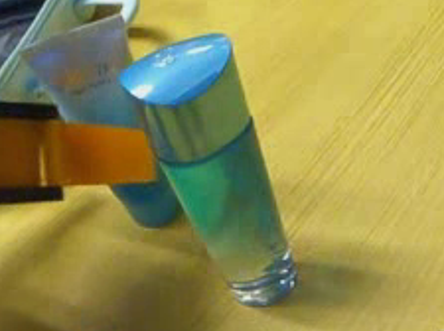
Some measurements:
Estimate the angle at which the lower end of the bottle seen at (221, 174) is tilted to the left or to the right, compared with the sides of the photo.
21° right
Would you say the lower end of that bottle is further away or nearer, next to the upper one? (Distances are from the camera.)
further away
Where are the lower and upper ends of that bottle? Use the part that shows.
(272, 303) and (174, 43)
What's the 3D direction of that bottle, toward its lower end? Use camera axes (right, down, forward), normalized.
(0.25, 0.78, 0.57)
